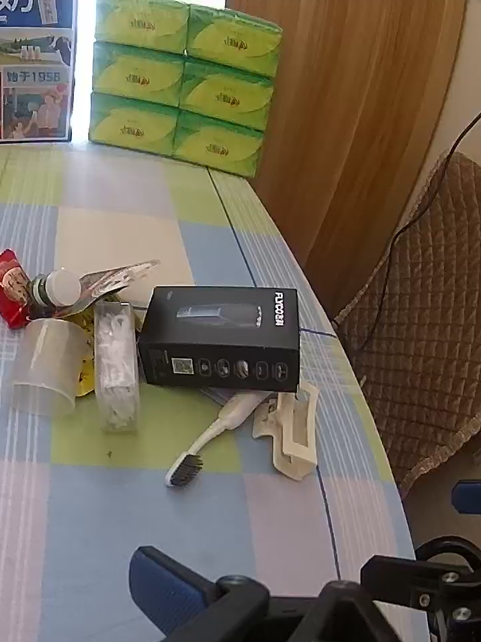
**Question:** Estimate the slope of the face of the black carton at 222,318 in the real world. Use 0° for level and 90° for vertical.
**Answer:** 23°

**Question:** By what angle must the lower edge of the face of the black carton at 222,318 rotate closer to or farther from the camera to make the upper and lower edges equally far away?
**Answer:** turn it 52° farther from the camera

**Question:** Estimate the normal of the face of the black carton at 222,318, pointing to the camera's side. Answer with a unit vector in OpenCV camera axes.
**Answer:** [-0.03, -0.79, -0.61]

